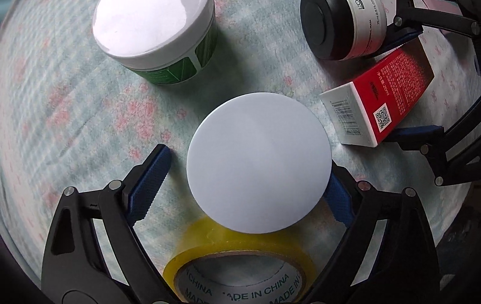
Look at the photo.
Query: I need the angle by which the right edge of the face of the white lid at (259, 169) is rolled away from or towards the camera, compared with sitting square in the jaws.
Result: 1° away from the camera.
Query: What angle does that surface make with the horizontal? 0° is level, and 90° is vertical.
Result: 2°.
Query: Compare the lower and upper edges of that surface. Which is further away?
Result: The lower edge.
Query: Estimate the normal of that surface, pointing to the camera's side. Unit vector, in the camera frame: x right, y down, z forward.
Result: (0.03, 0.14, -0.99)
